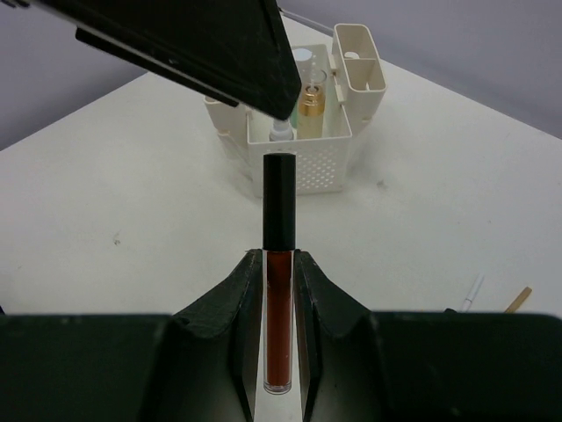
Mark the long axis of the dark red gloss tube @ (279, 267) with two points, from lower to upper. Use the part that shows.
(279, 393) and (279, 153)
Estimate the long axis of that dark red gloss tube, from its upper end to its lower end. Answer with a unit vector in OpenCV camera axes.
x=0.00, y=0.99, z=0.17
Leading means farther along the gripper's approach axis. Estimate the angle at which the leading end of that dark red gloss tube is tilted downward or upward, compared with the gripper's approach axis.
51° up.
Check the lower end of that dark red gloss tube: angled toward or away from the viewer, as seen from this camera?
Away.
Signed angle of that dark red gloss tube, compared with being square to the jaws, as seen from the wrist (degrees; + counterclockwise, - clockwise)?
-1
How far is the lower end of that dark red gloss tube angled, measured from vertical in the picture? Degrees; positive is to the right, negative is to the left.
0
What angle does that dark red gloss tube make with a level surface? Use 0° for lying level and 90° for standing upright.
45°.
